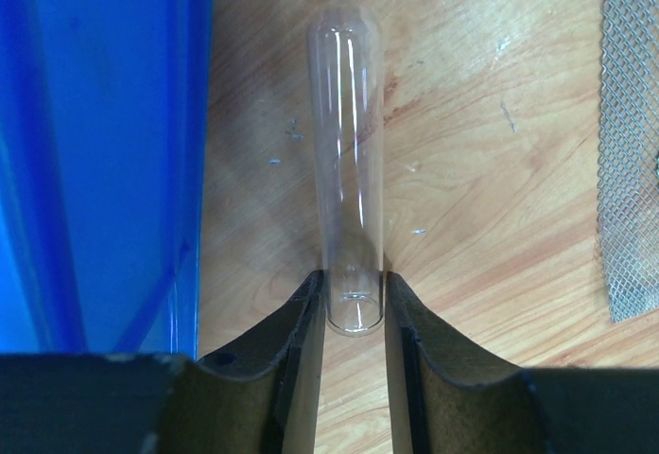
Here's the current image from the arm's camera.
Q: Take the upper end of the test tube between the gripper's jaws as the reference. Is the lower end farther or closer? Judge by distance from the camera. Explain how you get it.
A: Ends: lower 354,335; upper 343,3
Axis, upper to lower (right, down, forward): x=0.05, y=0.89, z=0.46
Result: Farther
